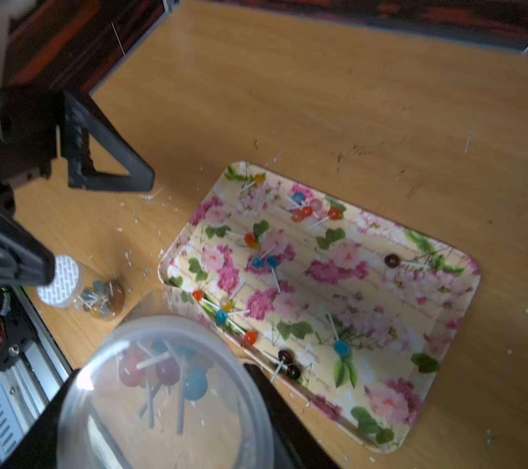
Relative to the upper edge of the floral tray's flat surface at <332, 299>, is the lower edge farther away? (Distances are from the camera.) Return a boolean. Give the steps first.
Normal (right, down, forward): x=0.03, y=-0.40, z=-0.91
Result: False
